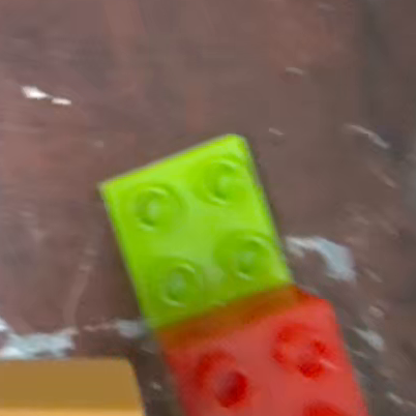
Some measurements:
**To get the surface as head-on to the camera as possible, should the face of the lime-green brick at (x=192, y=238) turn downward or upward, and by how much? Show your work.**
Normal (right, down, forward): [0.26, 0.02, -0.97]
Result: Turn it 4 degrees upward.

